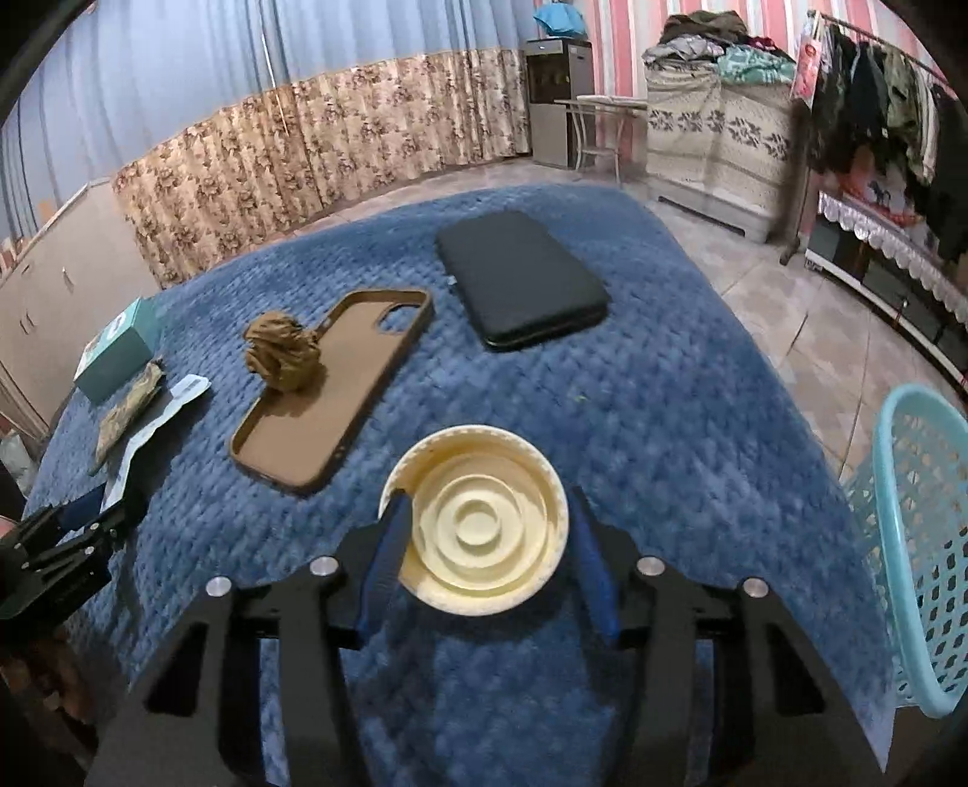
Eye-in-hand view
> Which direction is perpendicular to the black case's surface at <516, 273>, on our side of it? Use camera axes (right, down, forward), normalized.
(-0.16, -0.61, -0.78)
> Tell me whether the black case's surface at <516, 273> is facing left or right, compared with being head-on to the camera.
Left
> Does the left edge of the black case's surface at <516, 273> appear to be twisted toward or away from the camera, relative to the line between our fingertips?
Away from the camera
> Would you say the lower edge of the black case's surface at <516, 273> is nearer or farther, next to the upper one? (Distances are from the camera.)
Nearer
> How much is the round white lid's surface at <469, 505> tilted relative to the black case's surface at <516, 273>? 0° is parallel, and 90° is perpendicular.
12°
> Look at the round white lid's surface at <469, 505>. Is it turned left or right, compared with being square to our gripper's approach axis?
Left
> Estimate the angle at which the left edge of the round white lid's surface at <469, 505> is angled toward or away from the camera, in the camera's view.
9° away from the camera
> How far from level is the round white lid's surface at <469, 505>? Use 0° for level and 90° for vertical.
15°
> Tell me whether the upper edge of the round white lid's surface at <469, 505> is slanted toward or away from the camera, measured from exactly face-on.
Away from the camera
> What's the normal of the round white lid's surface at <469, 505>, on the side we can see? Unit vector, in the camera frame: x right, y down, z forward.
(-0.12, -0.43, -0.89)
